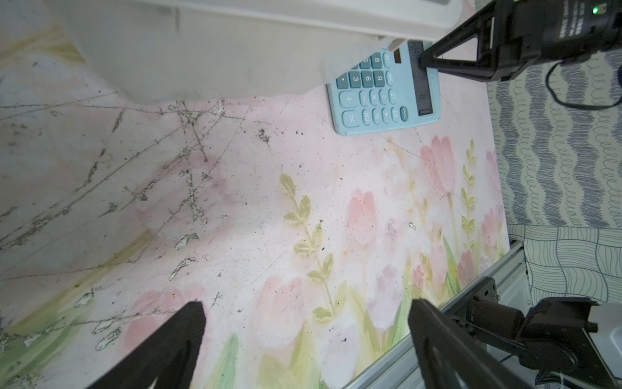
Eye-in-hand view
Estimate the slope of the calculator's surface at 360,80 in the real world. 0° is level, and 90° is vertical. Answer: 12 degrees
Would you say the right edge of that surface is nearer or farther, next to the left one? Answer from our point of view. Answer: farther
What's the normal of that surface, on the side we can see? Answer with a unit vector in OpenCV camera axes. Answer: x=0.36, y=0.04, z=-0.93
